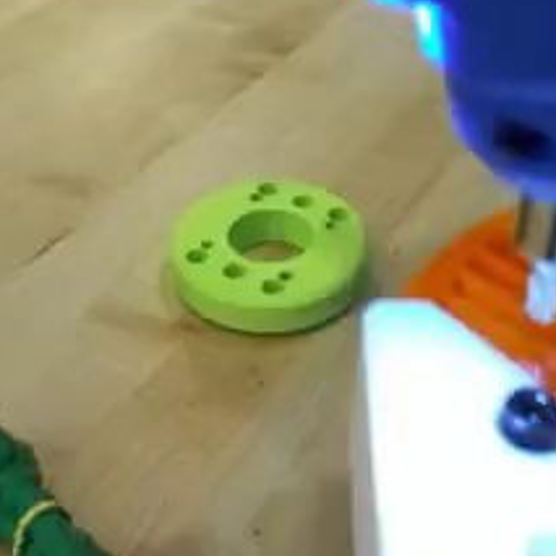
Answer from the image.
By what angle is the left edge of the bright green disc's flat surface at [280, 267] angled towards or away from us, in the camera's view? Away from us by 1 degree
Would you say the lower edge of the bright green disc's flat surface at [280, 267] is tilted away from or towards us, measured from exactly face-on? Towards us
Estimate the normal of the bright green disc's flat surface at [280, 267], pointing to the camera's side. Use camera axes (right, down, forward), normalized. (-0.02, -0.74, -0.68)
